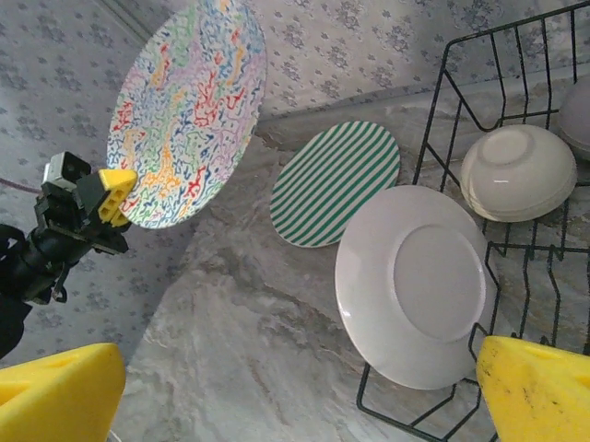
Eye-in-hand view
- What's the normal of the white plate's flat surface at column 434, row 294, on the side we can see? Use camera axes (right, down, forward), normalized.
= (0.31, -0.31, -0.90)
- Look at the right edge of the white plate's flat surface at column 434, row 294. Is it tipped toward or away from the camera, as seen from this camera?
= away from the camera
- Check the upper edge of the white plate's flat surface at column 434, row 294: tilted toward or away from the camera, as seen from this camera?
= away from the camera
